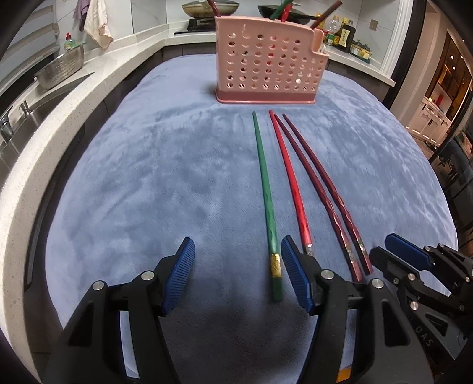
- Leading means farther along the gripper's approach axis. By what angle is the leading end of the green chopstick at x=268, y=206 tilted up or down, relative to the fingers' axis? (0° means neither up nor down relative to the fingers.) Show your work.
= Ends: upper x=253, y=111; lower x=278, y=301
Axis, lower to upper (right, down, forward): x=-0.03, y=-0.85, z=0.53
Fingers: x=-0.01, y=-0.27, z=0.96
Result: Up by 42°.
